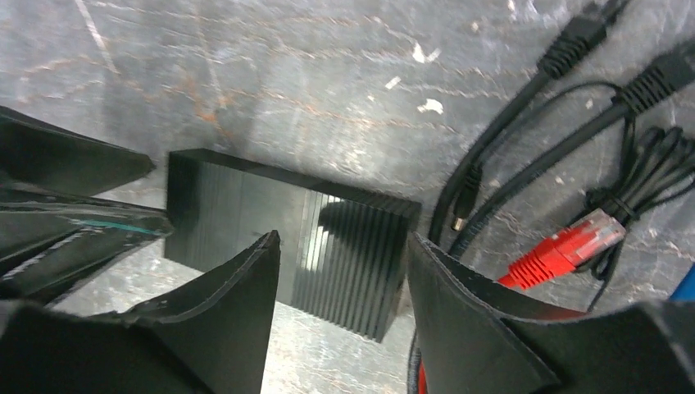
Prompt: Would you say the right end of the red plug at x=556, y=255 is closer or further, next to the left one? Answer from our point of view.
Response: closer

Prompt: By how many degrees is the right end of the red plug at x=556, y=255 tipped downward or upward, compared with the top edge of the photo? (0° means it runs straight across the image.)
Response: 30° upward

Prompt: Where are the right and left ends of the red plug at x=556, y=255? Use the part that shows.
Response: x=616, y=220 and x=502, y=287

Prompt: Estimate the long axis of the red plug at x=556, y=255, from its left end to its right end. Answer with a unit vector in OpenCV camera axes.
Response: x=0.64, y=-0.61, z=-0.46

